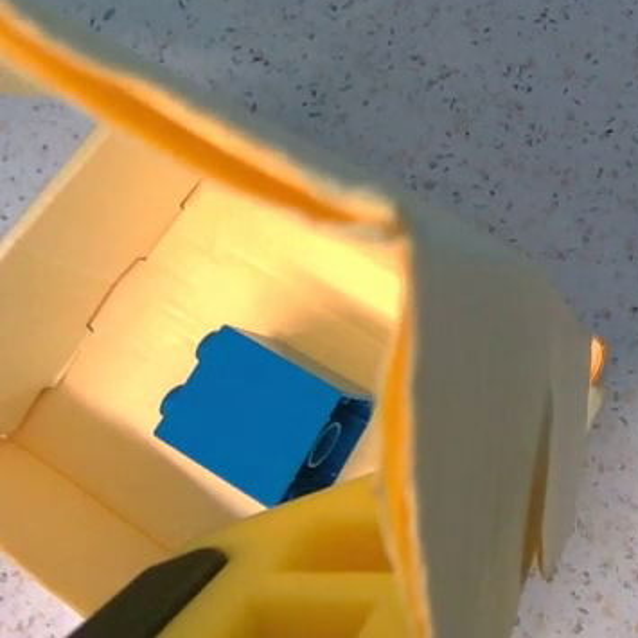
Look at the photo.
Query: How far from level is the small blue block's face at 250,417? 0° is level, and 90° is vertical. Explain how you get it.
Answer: Normal (right, down, forward): [-0.36, -0.15, -0.92]
Up: [-0.39, -0.16, -0.91]
Result: 2°
